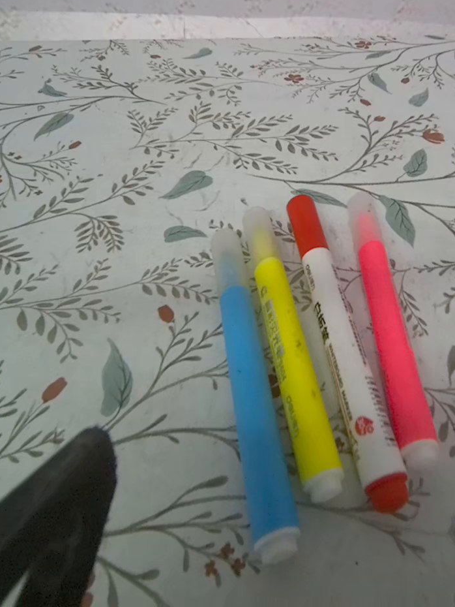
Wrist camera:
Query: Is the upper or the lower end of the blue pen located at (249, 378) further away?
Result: The upper end
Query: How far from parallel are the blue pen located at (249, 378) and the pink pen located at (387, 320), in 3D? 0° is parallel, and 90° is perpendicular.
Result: 11 degrees
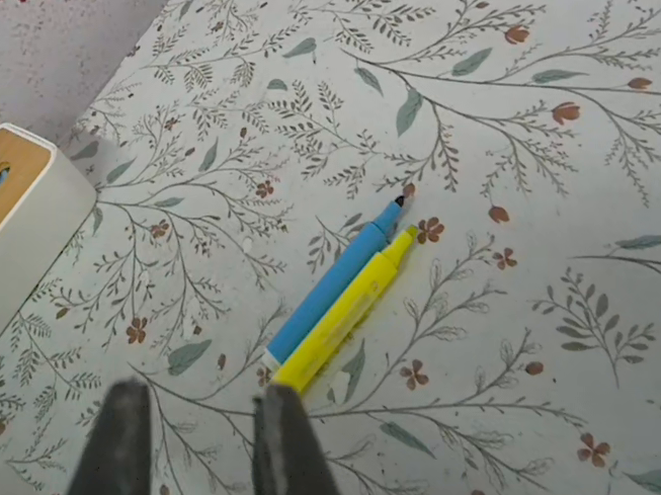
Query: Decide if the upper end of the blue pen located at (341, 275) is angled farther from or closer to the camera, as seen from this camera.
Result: Farther from the camera
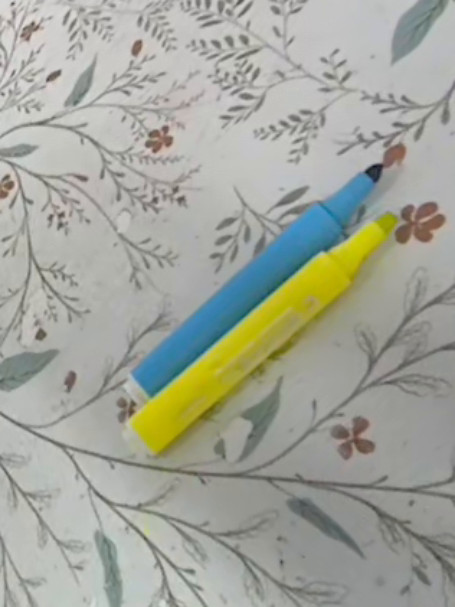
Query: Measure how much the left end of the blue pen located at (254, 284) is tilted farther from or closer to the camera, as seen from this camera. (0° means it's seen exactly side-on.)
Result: Closer to the camera by 5 degrees
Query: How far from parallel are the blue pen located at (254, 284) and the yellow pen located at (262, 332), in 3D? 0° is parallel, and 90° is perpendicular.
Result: 2 degrees
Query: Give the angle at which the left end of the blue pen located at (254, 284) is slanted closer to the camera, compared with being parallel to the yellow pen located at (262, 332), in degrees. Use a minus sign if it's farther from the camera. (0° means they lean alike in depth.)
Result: 2
